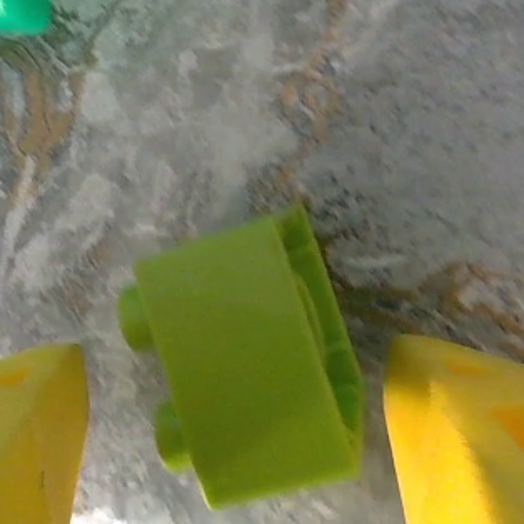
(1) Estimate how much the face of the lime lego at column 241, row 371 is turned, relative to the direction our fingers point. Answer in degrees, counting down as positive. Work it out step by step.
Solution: Normal (right, down, forward): [-0.17, 0.14, -0.98]
Fingers: [-0.05, -0.60, 0.80]
Result: -29
